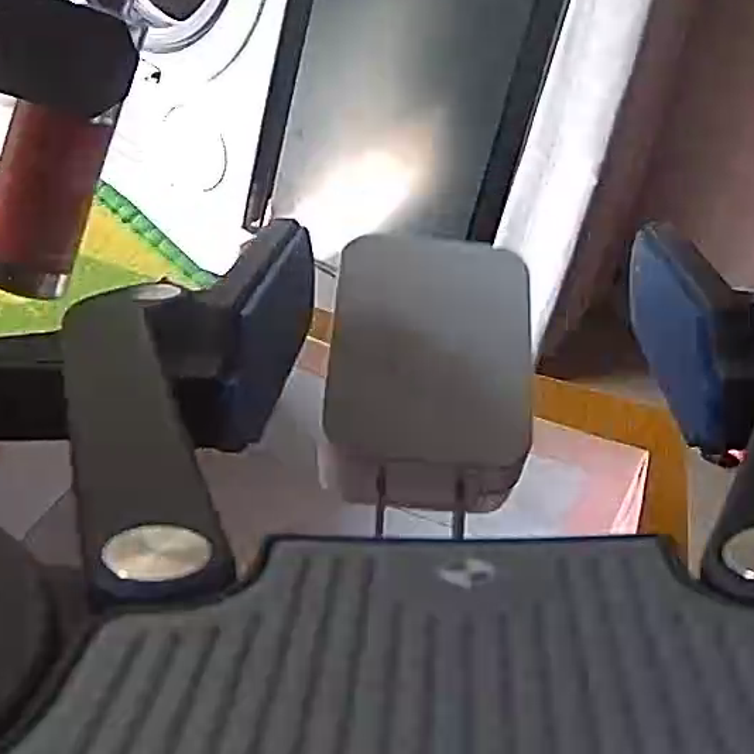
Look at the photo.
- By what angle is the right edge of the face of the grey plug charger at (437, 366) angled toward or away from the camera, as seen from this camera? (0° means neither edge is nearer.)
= Away by 3°.
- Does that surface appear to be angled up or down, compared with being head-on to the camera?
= Up.
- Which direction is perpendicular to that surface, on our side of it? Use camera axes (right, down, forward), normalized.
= [0.00, -0.28, -0.96]
